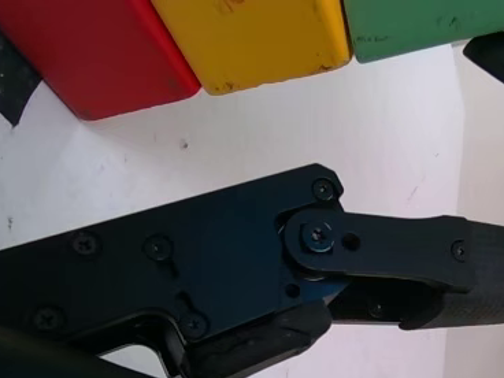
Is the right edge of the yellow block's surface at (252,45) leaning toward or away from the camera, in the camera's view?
toward

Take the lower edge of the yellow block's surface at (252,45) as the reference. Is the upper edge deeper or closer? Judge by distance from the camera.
closer

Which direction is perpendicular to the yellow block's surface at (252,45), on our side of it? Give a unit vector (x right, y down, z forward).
[-0.25, 0.74, -0.63]

